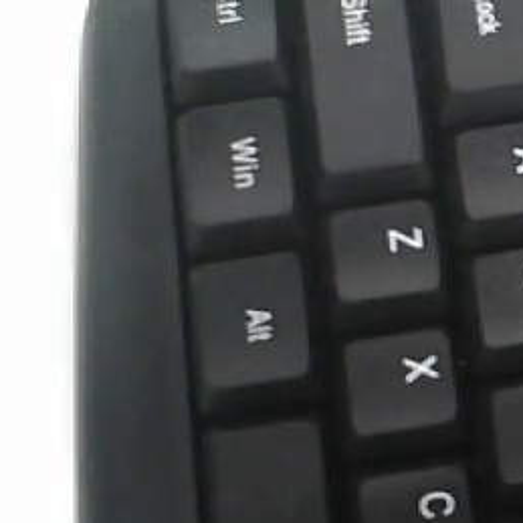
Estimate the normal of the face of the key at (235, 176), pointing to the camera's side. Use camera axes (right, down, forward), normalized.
[-0.41, -0.33, -0.85]
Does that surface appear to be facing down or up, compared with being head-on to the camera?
up
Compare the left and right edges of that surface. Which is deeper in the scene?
the left edge
